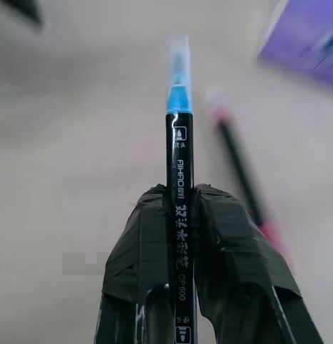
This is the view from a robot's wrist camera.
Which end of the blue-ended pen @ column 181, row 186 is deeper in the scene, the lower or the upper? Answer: Upper
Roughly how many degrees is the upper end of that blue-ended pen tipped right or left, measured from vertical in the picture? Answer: Left by 1 deg
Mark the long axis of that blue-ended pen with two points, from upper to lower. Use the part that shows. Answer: column 178, row 37 and column 184, row 343
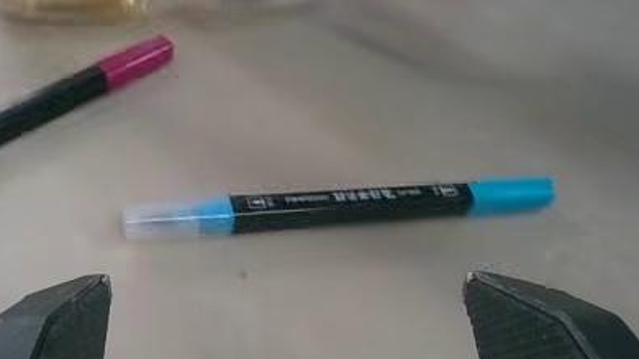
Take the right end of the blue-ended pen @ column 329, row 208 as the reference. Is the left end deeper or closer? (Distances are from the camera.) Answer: Closer
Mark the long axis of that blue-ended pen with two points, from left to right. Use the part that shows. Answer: column 123, row 225 and column 554, row 191
